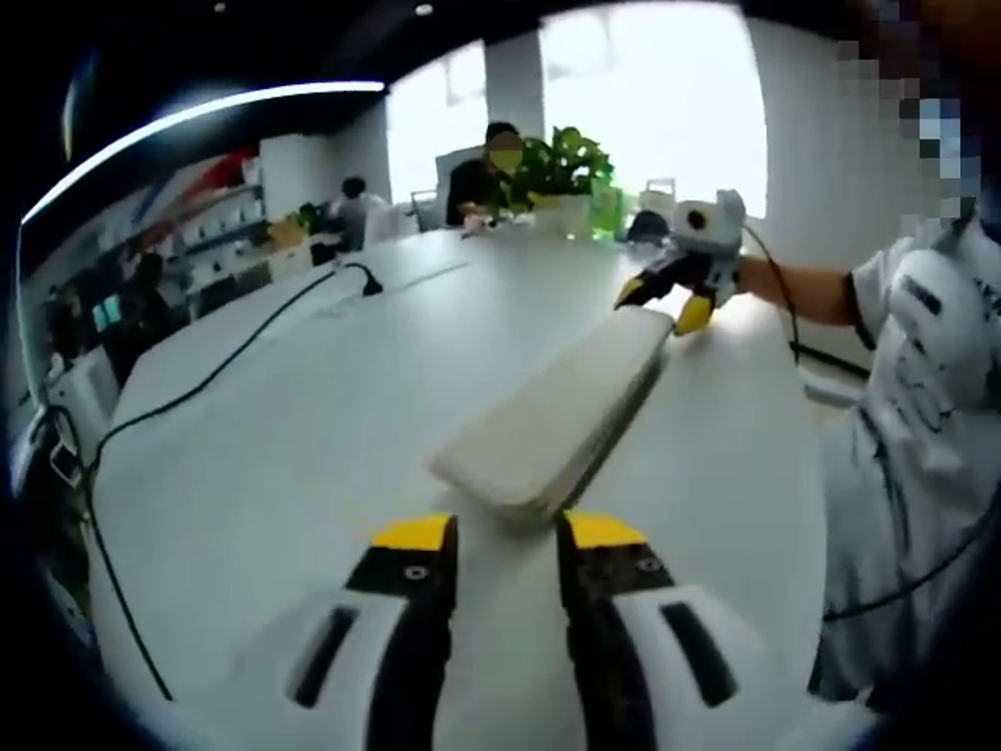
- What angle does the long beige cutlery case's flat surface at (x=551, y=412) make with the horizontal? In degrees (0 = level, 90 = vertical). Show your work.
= Normal (right, down, forward): (-0.06, -0.84, -0.54)
Up: (-0.07, -0.85, -0.53)
Result: 1 degree
